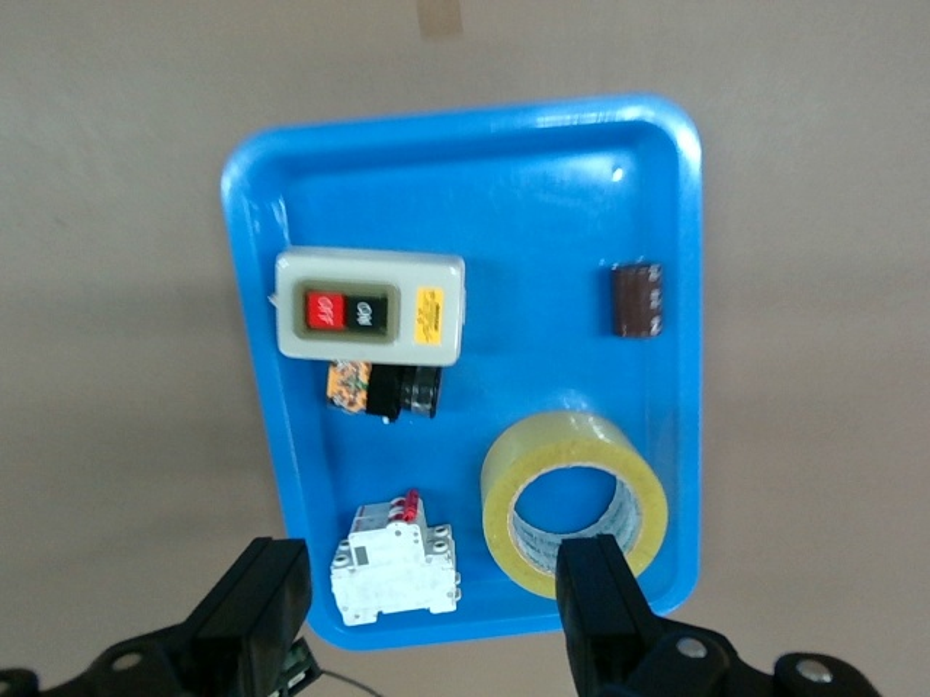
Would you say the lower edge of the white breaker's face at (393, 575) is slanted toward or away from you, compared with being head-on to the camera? Away
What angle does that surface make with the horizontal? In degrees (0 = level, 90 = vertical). 4 deg
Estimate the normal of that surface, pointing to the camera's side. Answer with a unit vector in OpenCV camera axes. x=0.06, y=0.19, z=-0.98
